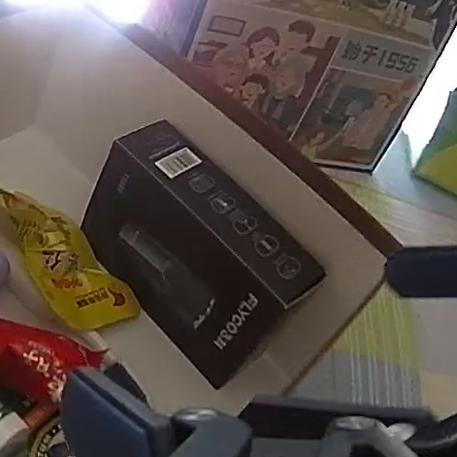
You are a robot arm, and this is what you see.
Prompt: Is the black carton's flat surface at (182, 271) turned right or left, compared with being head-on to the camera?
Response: left

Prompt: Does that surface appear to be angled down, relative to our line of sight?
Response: yes

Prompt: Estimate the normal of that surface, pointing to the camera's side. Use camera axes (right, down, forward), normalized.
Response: x=-0.54, y=0.35, z=-0.76

